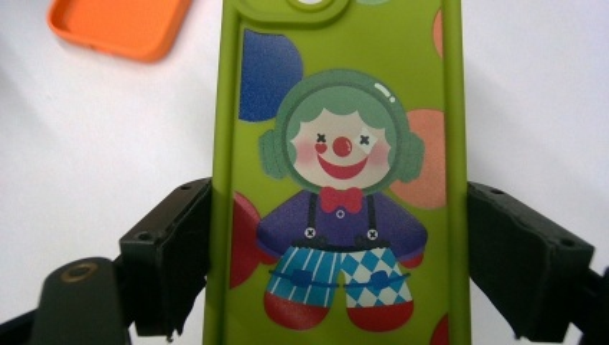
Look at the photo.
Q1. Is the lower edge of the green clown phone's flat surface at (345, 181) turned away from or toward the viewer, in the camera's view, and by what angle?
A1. Toward the viewer by 4°.

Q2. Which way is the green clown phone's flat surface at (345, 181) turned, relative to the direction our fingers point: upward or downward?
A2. Upward.

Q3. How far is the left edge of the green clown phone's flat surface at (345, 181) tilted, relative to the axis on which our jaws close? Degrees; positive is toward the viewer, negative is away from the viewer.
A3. -3

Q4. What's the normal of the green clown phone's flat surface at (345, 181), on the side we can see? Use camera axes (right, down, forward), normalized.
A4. [-0.04, -0.10, -0.99]

